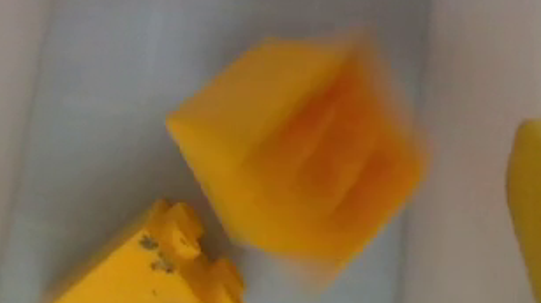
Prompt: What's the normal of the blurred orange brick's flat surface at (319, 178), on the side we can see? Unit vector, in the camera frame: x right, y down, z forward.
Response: (0.37, -0.26, -0.89)

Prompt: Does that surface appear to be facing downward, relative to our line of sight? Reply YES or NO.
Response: NO

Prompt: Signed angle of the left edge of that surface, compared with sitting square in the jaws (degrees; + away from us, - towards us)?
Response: -19

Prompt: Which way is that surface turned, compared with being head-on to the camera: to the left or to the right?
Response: Right.

